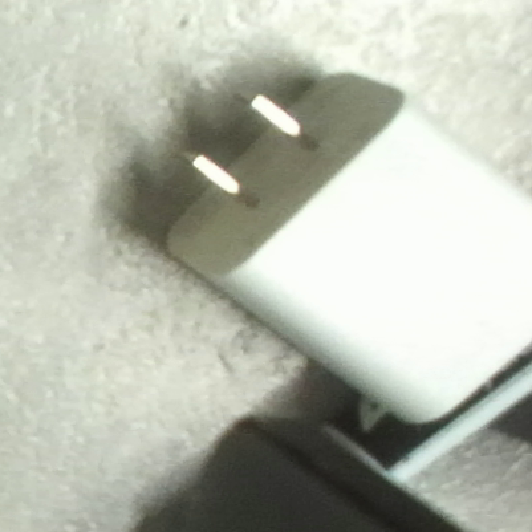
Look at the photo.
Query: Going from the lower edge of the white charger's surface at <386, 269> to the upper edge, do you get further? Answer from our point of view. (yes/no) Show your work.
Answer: Normal (right, down, forward): x=0.47, y=0.34, z=-0.81
Result: No.
